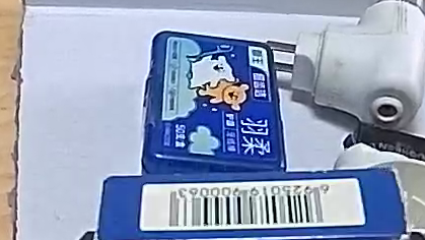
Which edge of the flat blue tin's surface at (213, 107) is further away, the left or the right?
The right edge
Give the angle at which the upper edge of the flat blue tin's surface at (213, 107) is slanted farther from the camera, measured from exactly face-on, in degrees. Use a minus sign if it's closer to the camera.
49
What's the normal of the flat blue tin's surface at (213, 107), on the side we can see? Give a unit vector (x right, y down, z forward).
(0.14, -0.74, -0.66)
